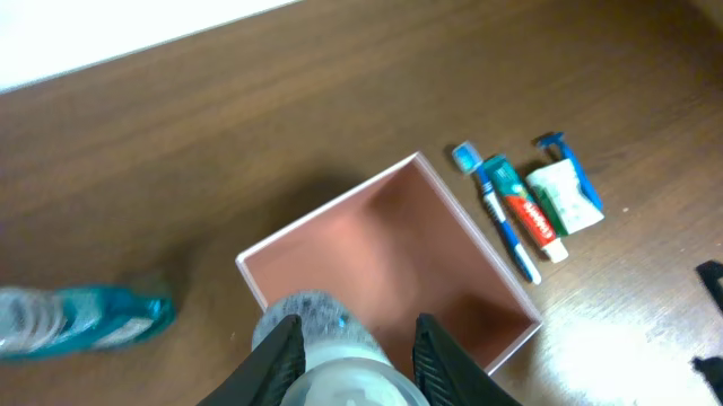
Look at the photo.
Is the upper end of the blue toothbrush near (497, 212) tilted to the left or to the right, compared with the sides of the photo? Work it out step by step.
Ends: upper (462, 144); lower (535, 284)
Result: left
